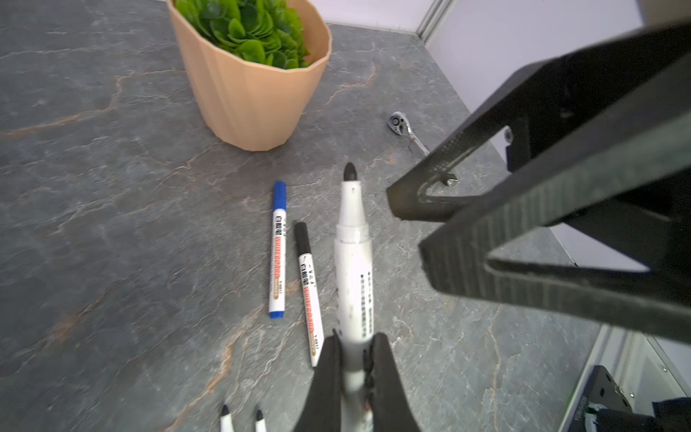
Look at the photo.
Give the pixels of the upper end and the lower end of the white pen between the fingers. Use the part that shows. (352, 162) and (356, 431)
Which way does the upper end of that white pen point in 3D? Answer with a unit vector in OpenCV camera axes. [-0.02, -1.00, 0.03]
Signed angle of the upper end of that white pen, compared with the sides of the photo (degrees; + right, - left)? -1
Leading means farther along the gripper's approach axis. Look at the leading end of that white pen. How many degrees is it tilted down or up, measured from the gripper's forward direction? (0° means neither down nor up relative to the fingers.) 61° up
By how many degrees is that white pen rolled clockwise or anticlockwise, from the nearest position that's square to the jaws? 1° anticlockwise
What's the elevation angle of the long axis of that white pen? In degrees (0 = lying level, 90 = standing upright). 22°
